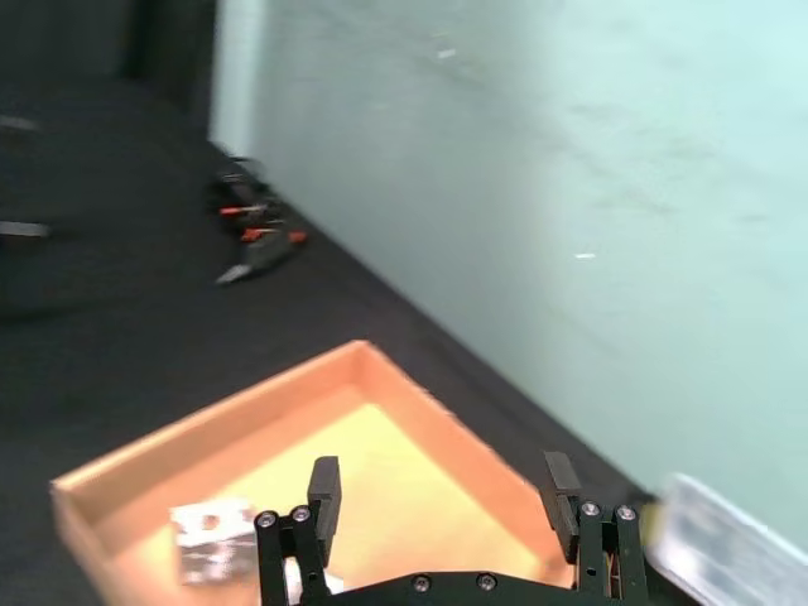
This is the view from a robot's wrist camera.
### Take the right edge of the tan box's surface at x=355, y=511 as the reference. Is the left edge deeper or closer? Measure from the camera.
closer

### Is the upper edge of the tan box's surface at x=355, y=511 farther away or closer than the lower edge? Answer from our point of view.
farther away

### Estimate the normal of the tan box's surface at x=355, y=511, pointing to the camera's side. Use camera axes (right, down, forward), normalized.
(0.35, -0.76, -0.55)

